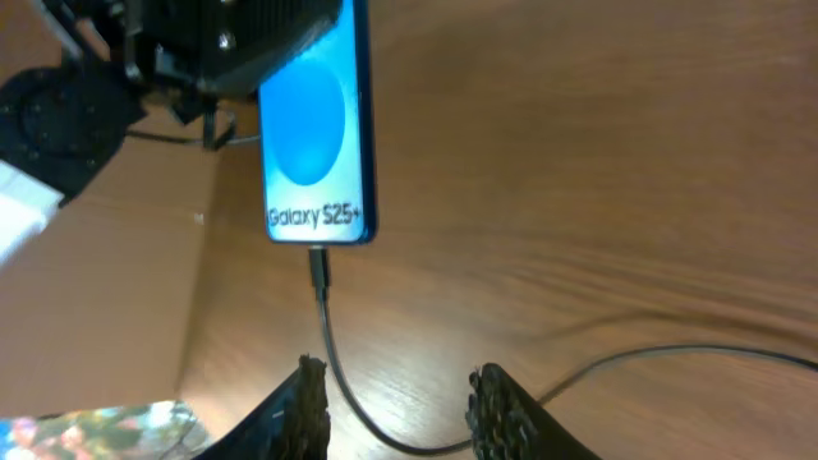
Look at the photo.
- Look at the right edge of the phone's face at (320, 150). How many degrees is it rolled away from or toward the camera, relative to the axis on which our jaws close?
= 36° toward the camera
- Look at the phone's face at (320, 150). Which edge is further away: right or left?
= The left edge
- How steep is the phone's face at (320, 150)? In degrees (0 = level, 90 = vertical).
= 17°
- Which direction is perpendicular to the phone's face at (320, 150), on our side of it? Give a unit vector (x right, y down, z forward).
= x=-0.58, y=0.11, z=-0.81
